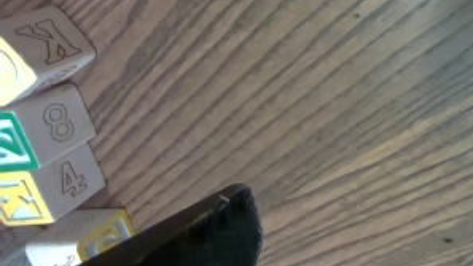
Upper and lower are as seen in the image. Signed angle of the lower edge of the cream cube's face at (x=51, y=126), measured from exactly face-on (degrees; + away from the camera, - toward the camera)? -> -1
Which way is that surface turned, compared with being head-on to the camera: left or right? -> right
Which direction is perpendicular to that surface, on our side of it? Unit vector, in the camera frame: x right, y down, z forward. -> [0.76, -0.02, -0.65]
